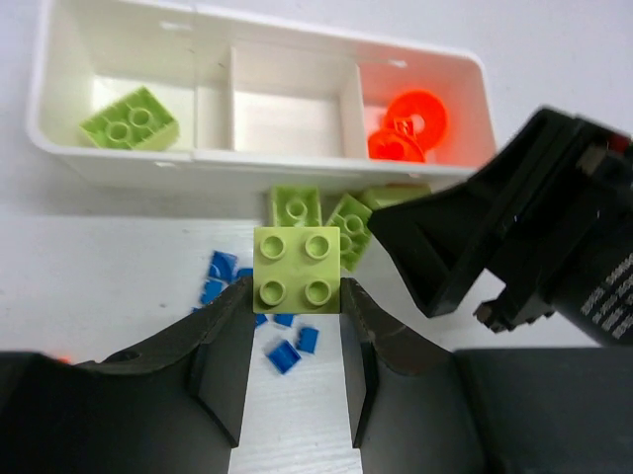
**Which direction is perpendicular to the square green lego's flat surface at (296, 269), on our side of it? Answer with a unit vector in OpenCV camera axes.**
[-0.06, -0.09, -0.99]

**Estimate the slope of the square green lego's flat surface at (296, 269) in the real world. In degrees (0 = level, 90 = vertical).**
22°

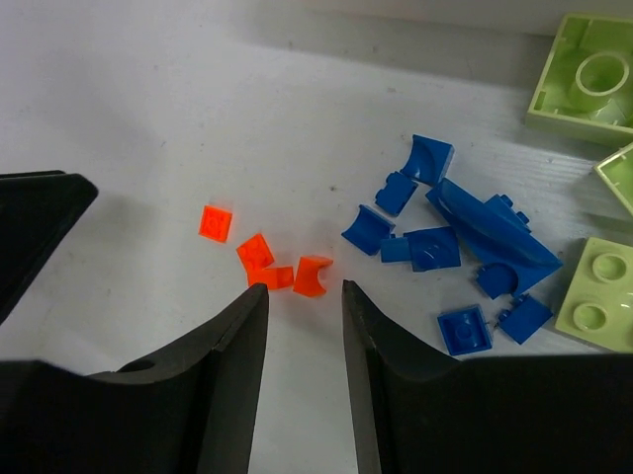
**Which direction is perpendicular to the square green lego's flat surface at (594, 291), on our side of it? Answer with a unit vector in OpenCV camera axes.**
[-0.57, -0.03, -0.82]

